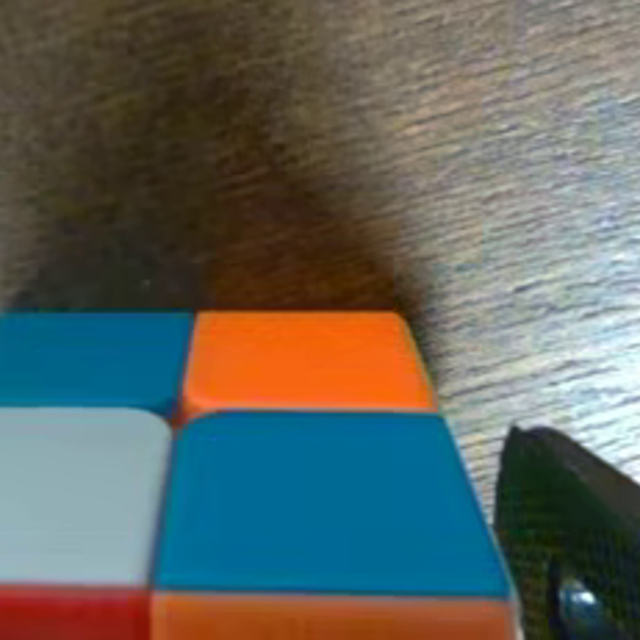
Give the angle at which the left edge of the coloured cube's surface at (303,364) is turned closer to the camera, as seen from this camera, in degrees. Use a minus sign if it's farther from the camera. 4
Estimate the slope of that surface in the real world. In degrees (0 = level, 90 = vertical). 89°
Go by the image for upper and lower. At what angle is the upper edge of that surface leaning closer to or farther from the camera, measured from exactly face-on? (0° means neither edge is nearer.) Farther by 66°
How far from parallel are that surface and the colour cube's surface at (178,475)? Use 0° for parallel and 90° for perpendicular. 3°
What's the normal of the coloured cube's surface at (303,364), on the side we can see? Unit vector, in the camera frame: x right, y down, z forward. [0.03, -0.93, -0.36]
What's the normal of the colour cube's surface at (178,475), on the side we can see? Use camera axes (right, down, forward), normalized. [0.02, -0.91, -0.41]
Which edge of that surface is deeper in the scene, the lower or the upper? Upper
